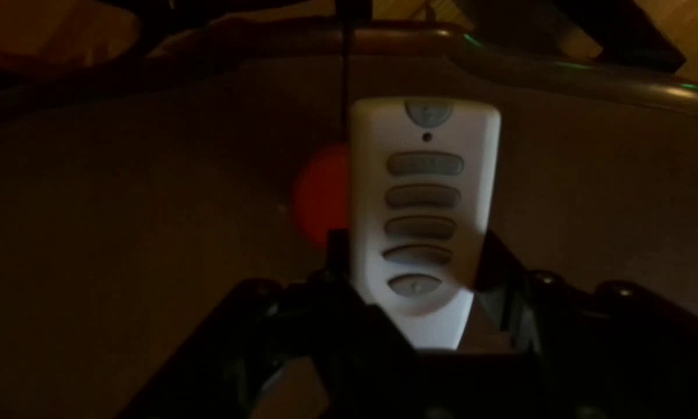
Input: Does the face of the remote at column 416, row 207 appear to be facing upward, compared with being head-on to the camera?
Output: no
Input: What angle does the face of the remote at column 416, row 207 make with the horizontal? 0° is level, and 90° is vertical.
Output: 9°
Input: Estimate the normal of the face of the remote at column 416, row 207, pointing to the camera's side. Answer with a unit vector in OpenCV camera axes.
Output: (0.03, 0.38, -0.92)
